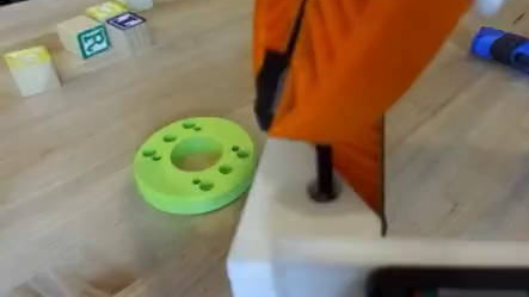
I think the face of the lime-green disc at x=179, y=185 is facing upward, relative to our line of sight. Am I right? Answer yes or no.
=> Yes.
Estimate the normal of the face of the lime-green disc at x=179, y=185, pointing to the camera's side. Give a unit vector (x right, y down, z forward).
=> (-0.04, -0.70, -0.71)
